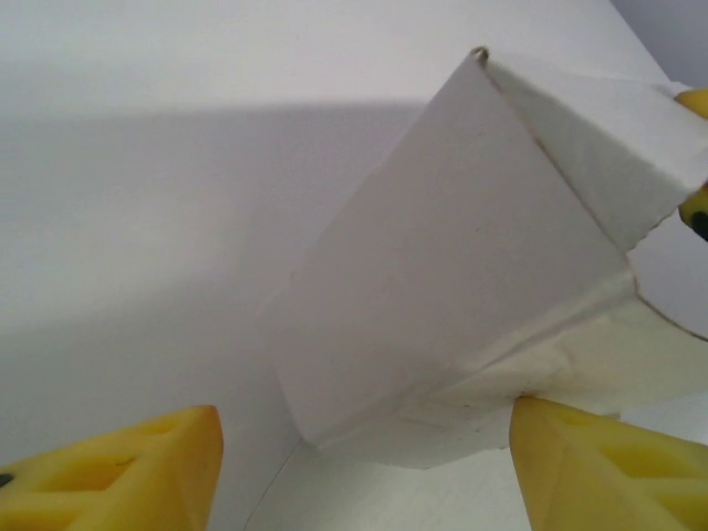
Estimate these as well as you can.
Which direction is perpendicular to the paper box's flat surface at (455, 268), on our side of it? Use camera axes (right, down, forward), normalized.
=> (-0.71, 0.07, -0.70)
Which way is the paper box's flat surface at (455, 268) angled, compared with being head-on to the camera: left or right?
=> Left.
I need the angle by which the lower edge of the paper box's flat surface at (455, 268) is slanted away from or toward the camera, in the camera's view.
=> 5° away.
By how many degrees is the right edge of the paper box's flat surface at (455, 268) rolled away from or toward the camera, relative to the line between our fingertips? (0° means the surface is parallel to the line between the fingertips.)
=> 45° toward.
